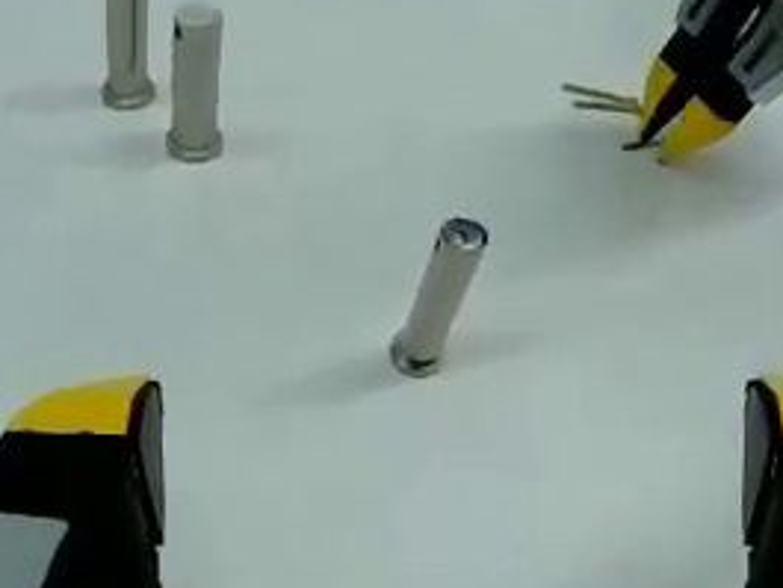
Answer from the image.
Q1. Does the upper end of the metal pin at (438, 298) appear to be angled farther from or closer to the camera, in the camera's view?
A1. Closer to the camera.

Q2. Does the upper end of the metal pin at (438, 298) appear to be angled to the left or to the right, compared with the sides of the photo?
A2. To the right.

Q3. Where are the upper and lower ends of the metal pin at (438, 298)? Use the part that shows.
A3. (471, 220) and (405, 375)

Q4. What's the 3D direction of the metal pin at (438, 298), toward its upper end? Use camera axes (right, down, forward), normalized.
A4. [0.20, -0.60, -0.78]

